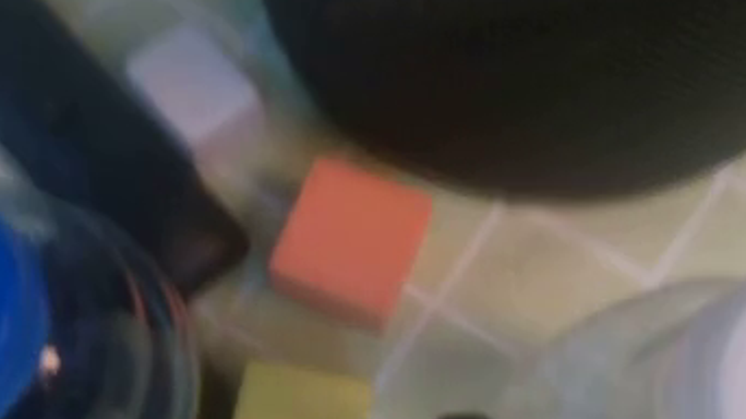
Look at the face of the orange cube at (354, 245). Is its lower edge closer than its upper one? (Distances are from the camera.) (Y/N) Y
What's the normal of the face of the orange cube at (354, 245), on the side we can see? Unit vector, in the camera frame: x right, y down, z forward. [0.01, -0.28, -0.96]
